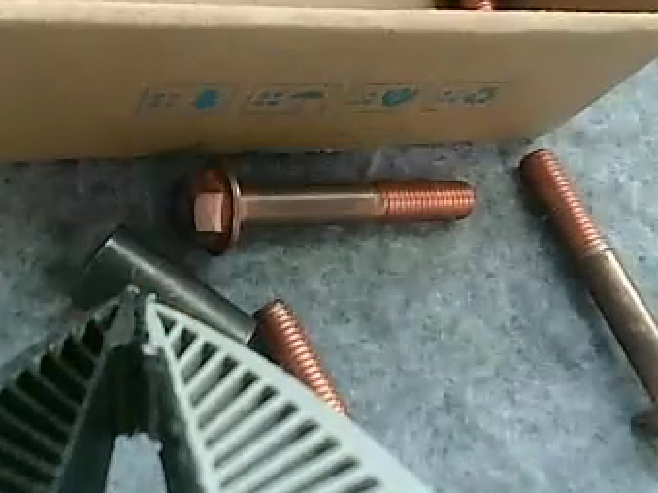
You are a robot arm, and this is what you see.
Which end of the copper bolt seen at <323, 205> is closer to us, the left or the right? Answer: left
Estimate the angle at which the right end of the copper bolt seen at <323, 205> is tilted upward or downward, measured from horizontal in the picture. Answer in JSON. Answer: {"direction": "up", "degrees": 3}
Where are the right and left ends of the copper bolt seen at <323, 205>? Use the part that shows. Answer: <474, 198> and <181, 211>
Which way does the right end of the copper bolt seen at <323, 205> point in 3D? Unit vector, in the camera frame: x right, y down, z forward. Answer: x=0.84, y=-0.06, z=0.54
